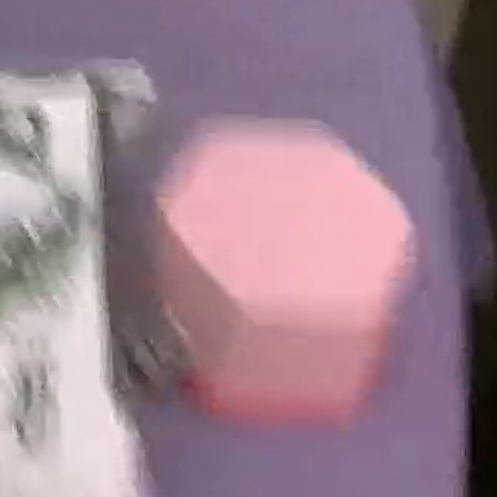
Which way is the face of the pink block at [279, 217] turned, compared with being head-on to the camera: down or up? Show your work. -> Normal (right, down, forward): (0.16, -0.69, -0.70)
Result: Up.
